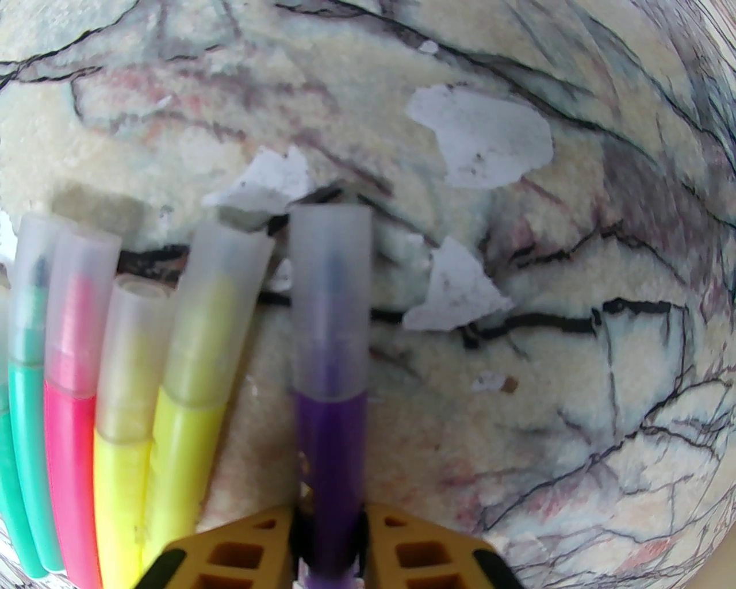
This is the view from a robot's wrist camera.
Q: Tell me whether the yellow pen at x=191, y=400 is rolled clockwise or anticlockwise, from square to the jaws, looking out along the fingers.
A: clockwise
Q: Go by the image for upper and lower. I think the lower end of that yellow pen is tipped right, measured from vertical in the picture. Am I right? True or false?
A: false
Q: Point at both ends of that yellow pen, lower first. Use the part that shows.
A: x=165, y=571 and x=238, y=224
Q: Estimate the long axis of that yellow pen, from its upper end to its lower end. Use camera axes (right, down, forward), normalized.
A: (-0.31, 0.95, 0.05)
